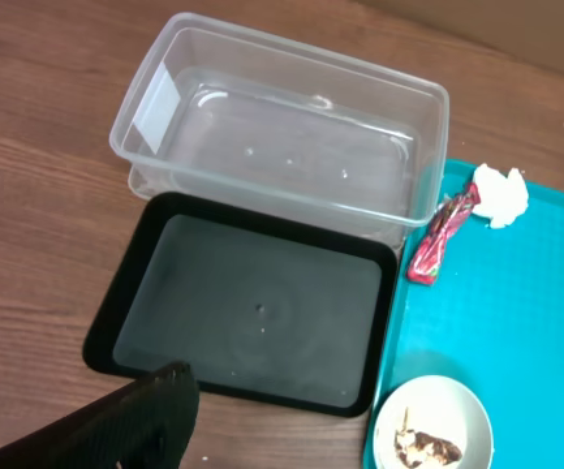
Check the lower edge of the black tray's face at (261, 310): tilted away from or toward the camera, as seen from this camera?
Toward.

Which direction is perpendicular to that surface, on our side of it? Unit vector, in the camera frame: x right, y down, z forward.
[-0.02, -0.34, -0.94]

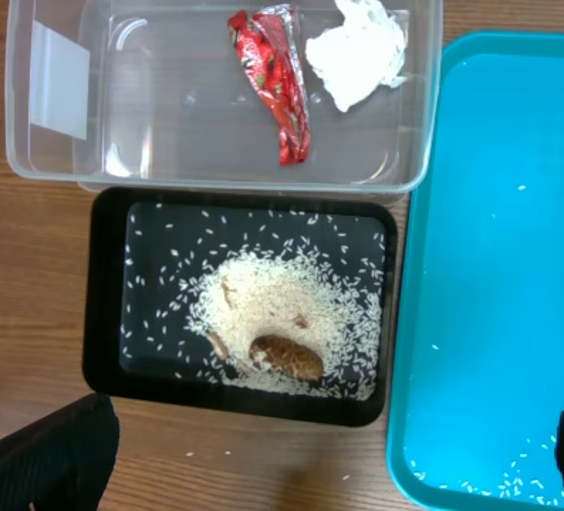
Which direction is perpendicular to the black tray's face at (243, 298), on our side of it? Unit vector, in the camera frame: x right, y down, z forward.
[-0.24, 0.02, -0.97]

